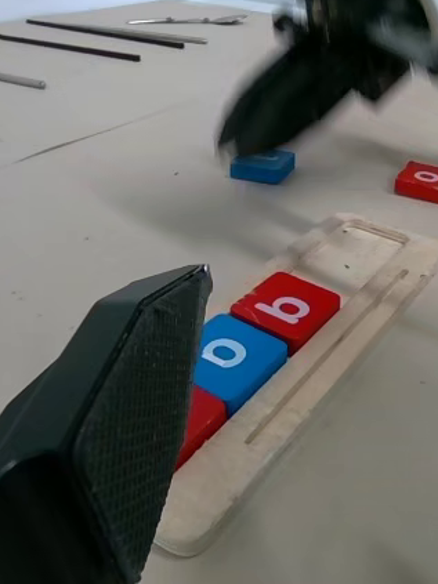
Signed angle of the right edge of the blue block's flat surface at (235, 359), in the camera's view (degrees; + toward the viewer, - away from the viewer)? 0
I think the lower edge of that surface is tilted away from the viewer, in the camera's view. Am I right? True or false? false
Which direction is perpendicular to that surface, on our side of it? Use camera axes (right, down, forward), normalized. [0.00, -0.80, -0.60]
